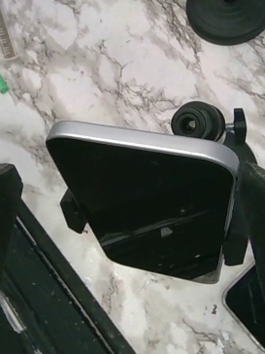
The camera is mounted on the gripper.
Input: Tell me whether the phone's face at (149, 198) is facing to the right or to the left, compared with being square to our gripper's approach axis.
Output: left
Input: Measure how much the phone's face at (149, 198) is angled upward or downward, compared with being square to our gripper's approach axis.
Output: down by 1°
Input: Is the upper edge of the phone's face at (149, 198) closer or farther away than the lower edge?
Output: closer
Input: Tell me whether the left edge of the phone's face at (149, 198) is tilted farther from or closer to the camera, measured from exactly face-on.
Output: farther
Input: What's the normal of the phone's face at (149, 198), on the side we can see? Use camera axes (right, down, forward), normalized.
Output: x=-0.26, y=0.83, z=-0.49
